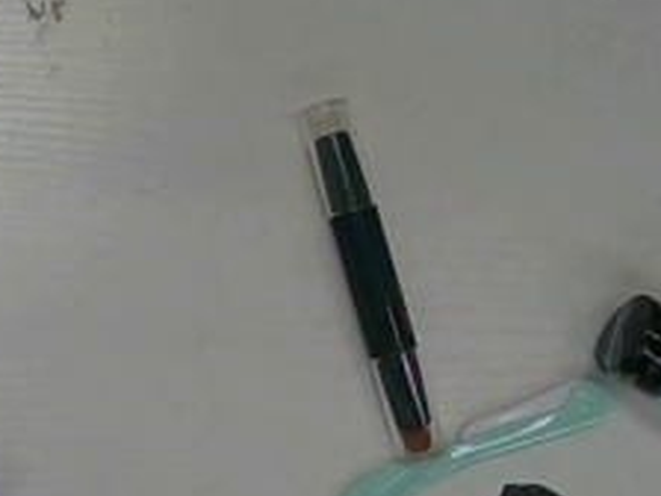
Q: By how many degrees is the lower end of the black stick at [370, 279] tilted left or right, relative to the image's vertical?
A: 17 degrees right
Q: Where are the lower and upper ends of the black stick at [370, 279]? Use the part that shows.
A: [423, 454] and [317, 104]
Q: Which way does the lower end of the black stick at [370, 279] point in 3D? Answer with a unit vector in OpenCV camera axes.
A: (0.29, 0.96, -0.02)
